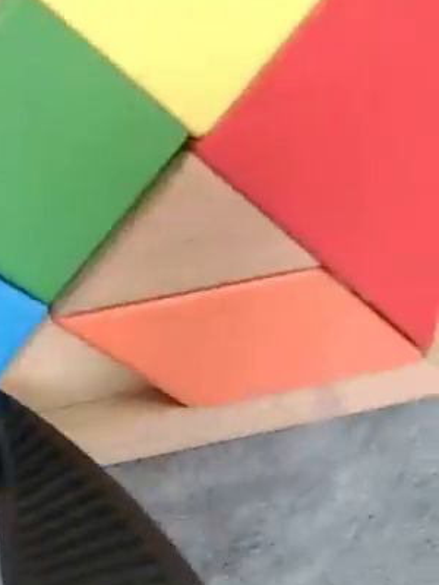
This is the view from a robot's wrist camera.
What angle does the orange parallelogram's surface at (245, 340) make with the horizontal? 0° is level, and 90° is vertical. 8 degrees.
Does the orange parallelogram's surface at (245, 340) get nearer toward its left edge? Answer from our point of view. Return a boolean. True
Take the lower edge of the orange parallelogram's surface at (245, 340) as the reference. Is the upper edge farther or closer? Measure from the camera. Closer.
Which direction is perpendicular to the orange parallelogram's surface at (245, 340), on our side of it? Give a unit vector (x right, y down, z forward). [0.38, 0.51, -0.77]
